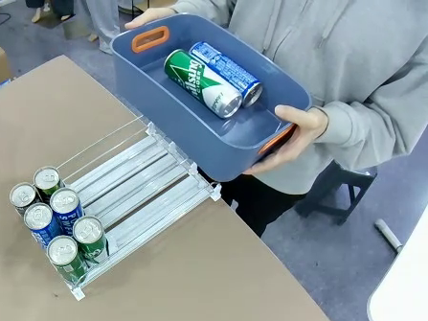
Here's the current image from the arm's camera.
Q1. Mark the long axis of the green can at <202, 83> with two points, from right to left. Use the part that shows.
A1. <236, 110> and <167, 57>

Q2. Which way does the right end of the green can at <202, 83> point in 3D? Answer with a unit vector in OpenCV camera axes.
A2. [0.71, 0.66, -0.25]

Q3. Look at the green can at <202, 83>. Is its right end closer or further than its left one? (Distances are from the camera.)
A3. Closer.

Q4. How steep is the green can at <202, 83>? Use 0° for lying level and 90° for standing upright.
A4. 3°.

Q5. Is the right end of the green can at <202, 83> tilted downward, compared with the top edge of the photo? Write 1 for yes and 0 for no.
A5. 1

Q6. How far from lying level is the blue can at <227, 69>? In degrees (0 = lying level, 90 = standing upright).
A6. 4°.

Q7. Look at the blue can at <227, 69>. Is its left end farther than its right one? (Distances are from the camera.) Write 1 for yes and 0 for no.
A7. 1

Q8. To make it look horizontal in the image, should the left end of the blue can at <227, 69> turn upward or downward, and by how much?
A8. Turn it down by 36°.

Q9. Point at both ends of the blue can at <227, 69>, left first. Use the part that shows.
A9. <193, 45> and <261, 95>

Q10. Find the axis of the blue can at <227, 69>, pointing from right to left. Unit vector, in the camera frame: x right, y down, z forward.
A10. [-0.73, -0.65, 0.22]

